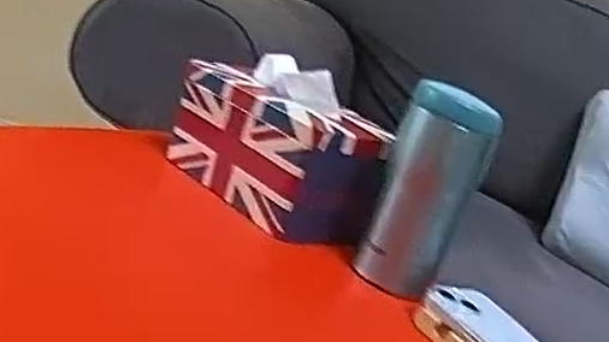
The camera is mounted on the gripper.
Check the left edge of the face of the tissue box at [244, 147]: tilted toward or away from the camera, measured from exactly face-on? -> away
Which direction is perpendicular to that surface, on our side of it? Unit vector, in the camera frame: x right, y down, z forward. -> x=-0.70, y=-0.04, z=-0.71
